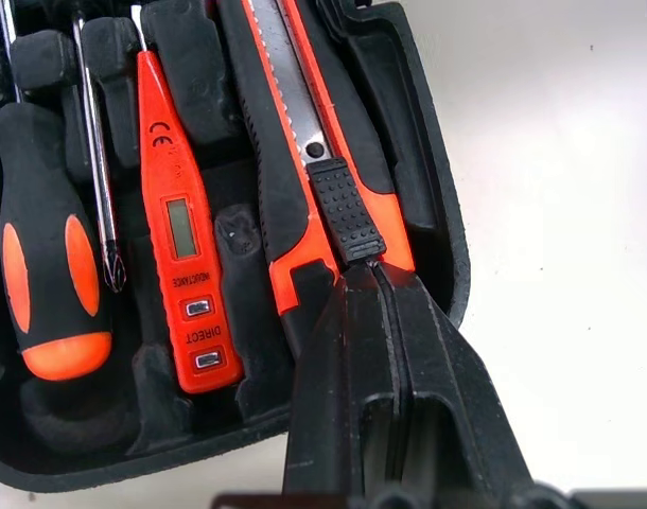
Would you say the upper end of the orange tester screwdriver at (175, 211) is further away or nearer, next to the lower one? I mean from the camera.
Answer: further away
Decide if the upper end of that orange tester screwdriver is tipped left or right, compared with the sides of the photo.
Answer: left
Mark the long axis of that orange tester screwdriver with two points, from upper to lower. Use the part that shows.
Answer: (137, 5) and (210, 390)
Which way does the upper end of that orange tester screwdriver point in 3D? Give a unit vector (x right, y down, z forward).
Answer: [-0.25, -0.94, 0.23]
